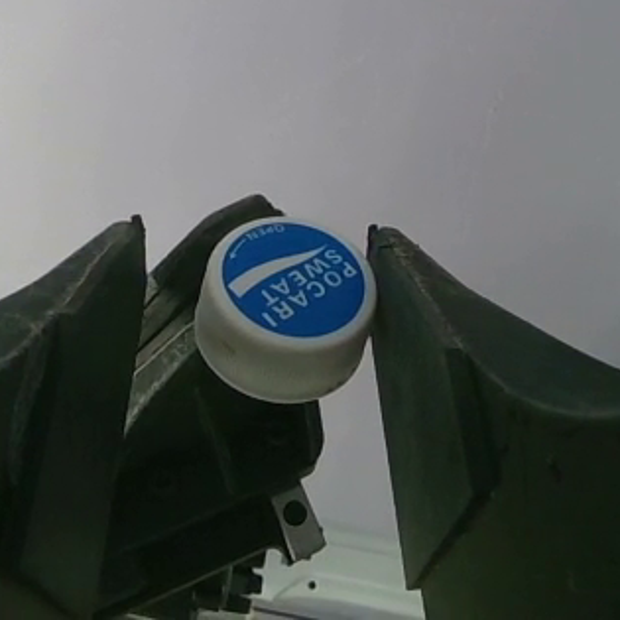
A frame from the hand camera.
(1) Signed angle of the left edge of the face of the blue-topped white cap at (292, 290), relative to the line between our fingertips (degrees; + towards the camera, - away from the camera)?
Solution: 8
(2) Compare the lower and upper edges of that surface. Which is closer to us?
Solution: the lower edge
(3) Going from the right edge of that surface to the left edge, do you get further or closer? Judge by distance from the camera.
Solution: closer
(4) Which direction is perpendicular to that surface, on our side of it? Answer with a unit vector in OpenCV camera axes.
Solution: x=0.19, y=-0.55, z=-0.81
